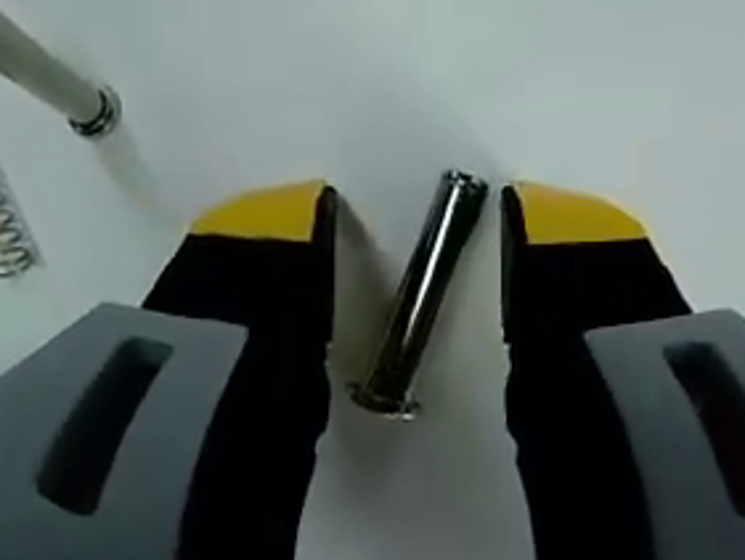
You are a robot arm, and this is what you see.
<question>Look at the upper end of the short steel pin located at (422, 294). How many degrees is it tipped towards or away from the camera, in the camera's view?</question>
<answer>1 deg towards.</answer>
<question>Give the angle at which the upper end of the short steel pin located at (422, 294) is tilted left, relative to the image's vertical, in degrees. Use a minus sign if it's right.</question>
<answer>-21</answer>
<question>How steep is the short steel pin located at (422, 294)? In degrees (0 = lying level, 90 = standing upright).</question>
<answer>0 deg.</answer>
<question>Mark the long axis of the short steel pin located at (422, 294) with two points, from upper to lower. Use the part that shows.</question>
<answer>(467, 172) and (373, 412)</answer>
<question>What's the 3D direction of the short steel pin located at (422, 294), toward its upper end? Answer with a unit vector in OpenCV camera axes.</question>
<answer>(0.36, -0.93, -0.02)</answer>
